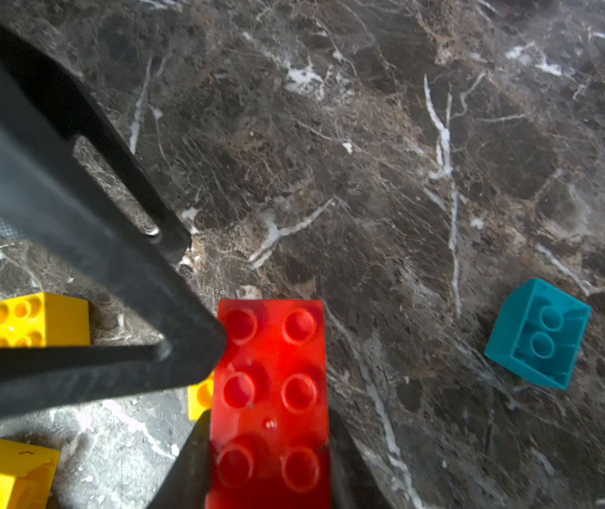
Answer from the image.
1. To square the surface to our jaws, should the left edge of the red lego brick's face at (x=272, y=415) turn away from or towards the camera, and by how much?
Turn it 2° towards the camera
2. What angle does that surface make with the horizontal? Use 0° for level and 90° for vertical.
8°
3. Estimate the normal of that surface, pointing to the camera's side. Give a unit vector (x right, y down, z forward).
x=0.09, y=-0.37, z=-0.92
